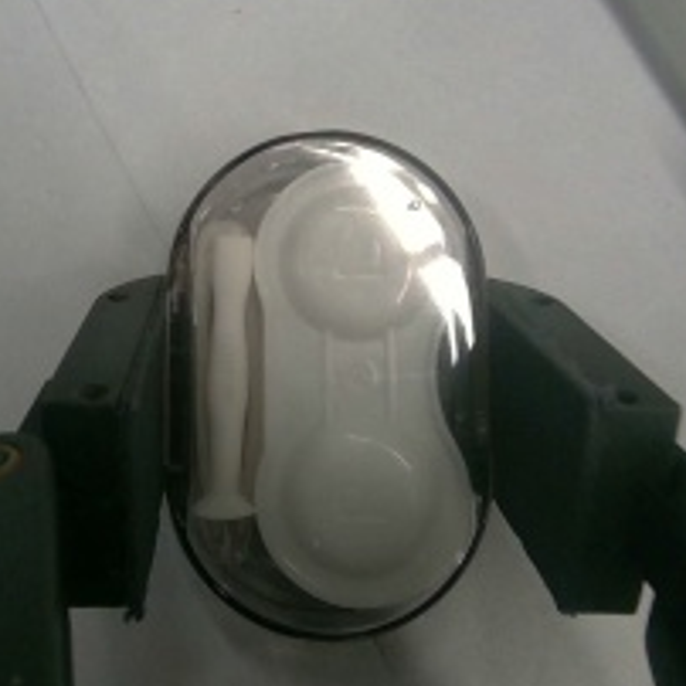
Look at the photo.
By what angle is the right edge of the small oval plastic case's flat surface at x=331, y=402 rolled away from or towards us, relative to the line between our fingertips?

towards by 1 degree

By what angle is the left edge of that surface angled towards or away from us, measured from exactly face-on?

towards by 6 degrees

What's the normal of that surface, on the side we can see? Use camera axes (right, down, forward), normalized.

(0.11, -0.06, -0.99)

